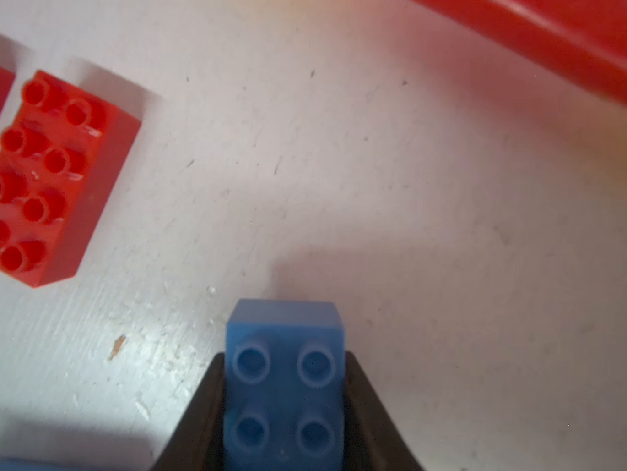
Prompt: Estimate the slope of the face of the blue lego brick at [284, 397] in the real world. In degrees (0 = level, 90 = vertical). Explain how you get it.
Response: Normal (right, down, forward): (0.09, 0.02, -1.00)
Up: (0.08, 0.07, -0.99)
Result: 3°.

